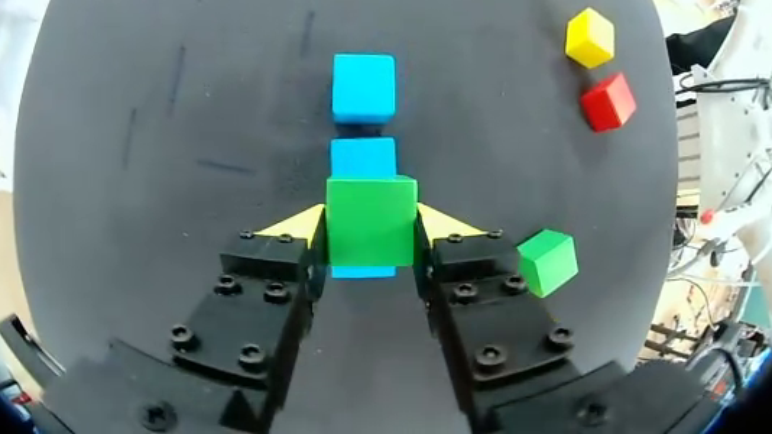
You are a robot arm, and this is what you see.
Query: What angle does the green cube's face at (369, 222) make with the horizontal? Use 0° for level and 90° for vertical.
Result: 5 degrees
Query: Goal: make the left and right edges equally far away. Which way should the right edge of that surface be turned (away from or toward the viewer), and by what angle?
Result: turn it 2 degrees toward the viewer
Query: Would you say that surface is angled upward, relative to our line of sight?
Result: no
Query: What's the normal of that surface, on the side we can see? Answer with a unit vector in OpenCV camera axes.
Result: [0.08, 0.22, -0.97]
